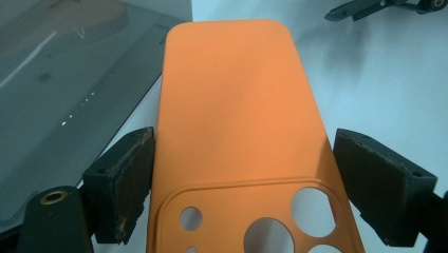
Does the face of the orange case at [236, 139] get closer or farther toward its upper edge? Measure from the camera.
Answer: farther
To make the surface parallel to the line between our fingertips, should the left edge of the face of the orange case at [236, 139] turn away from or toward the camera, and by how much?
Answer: 0 deg
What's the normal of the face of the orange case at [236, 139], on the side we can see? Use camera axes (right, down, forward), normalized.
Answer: x=-0.01, y=-0.48, z=-0.87
